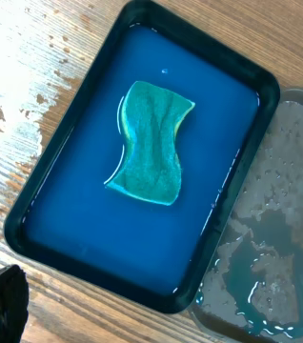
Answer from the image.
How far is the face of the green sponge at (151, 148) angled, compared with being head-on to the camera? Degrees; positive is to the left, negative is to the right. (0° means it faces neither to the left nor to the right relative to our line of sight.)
-7
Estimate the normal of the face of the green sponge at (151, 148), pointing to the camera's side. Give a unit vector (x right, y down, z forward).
x=0.12, y=-0.06, z=-0.99
